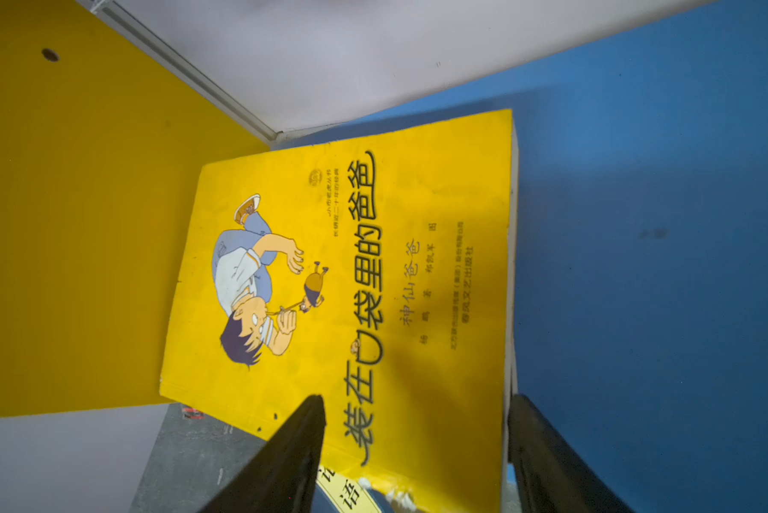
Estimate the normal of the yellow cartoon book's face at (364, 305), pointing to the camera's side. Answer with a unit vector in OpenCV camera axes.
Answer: (-0.52, -0.17, -0.84)
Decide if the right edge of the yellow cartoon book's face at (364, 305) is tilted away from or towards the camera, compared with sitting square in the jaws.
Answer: Towards the camera.
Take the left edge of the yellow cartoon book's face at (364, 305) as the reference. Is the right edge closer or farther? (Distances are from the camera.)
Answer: Closer.
